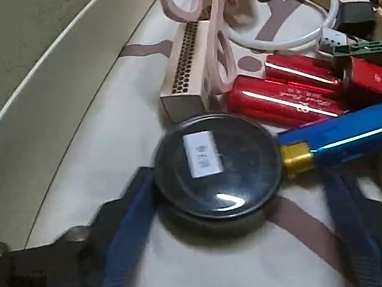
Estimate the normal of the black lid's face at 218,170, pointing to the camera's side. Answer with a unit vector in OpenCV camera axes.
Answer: [-0.13, -0.53, -0.84]
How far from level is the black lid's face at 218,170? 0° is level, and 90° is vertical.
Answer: 3 deg
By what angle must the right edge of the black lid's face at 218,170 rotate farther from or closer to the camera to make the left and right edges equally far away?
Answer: turn it farther from the camera by 4 deg
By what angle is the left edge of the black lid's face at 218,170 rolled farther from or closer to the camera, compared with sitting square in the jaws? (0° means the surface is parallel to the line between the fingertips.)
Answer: farther by 1 deg
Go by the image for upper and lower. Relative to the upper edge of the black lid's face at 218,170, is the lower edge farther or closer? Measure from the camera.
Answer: closer
